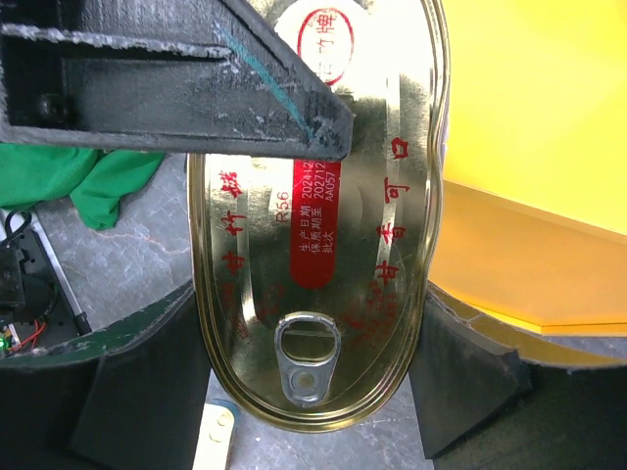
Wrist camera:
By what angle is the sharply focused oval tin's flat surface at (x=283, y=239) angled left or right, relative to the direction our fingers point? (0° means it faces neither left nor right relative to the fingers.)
1° left
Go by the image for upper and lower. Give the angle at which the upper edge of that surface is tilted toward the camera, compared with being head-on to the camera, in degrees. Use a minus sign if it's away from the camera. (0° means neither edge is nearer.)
12
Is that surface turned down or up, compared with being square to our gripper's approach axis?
up
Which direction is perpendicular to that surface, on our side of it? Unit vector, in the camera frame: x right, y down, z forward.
[0.00, 0.19, -0.98]
